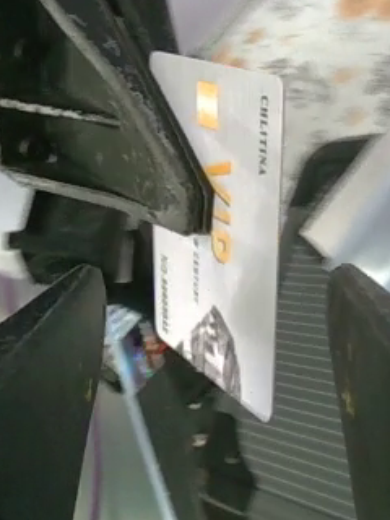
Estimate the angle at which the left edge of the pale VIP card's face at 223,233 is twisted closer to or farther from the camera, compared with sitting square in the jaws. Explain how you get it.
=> Normal (right, down, forward): [-0.83, 0.22, -0.51]
Line between the fingertips: [1.00, 0.00, -0.04]
Result: 54° farther from the camera
